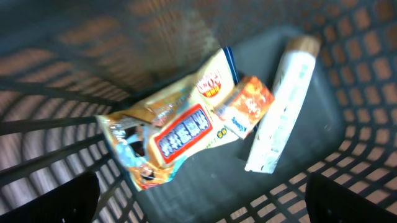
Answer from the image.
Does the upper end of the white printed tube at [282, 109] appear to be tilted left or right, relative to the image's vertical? Right
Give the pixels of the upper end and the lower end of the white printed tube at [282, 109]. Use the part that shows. [307, 35] and [258, 176]
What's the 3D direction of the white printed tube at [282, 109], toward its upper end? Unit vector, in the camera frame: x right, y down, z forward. [0.32, -0.95, -0.03]
